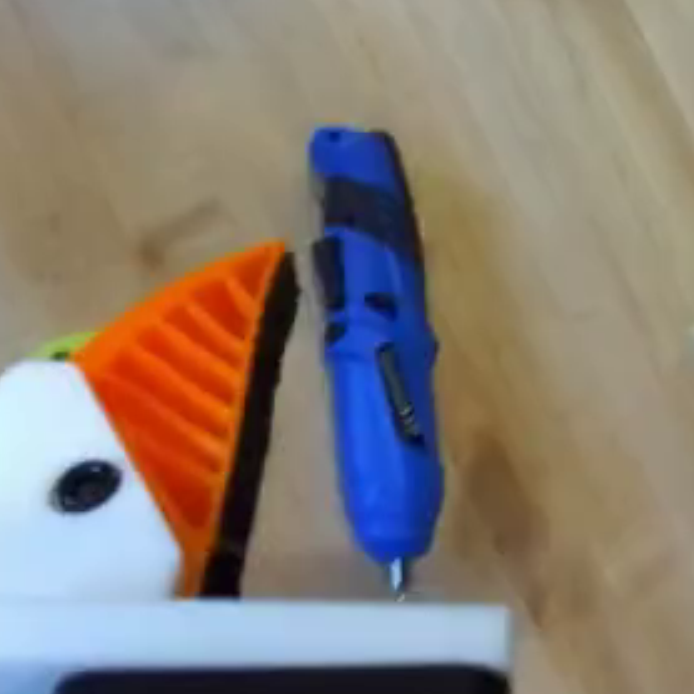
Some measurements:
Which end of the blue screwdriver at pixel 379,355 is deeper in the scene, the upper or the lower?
the upper end

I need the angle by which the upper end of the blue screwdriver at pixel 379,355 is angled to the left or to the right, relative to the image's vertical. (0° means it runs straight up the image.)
6° to the left

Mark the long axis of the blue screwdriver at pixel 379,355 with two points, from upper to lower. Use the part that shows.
356,125 and 403,595

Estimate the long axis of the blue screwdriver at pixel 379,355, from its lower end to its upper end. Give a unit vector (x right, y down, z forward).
x=-0.09, y=-0.98, z=0.19

